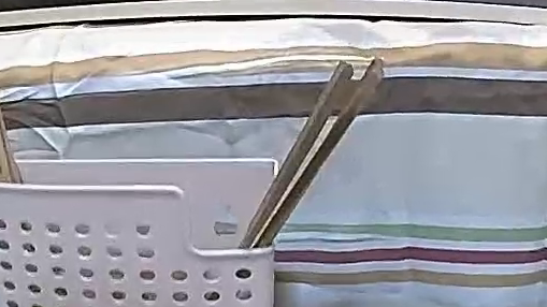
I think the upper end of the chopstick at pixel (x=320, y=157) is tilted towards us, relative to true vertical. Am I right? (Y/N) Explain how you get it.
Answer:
Ends: upper (x=383, y=61); lower (x=255, y=251)
Axis, lower to upper (right, down, forward): x=0.43, y=-0.70, z=-0.57
Up: x=-0.01, y=-0.97, z=-0.24
Result: Y
